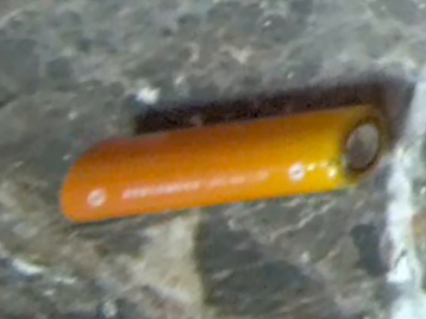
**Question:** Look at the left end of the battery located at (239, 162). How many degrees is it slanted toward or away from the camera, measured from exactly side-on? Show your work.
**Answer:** Ends: left (62, 186); right (386, 143)
Axis, right to left (right, down, forward): (-0.71, -0.04, 0.70)
Result: 44 deg away from the camera

